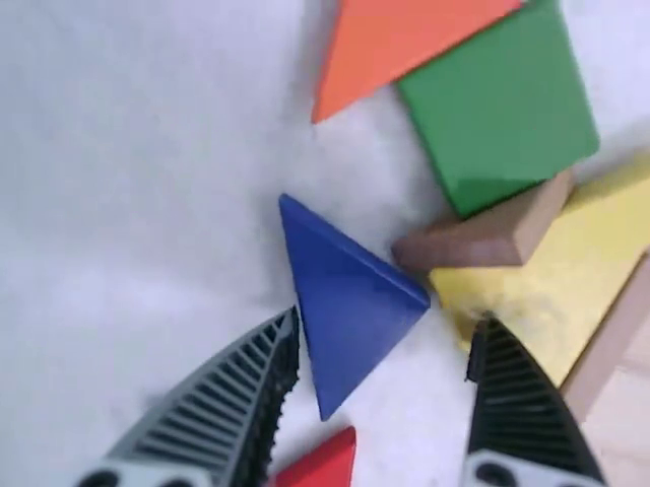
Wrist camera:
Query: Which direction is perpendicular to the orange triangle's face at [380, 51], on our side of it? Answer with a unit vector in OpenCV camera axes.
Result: (0.00, 0.40, -0.92)
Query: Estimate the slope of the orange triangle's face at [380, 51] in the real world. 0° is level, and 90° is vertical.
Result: 2°
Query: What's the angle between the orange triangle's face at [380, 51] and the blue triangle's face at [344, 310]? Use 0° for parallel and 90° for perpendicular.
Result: 3°
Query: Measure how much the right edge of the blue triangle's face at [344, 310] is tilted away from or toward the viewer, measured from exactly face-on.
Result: 6° away
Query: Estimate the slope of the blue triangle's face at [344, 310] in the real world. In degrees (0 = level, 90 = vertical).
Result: 2°
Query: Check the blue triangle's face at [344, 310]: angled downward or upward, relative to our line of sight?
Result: down
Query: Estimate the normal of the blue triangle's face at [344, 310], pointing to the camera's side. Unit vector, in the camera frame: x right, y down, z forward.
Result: (0.05, 0.41, -0.91)
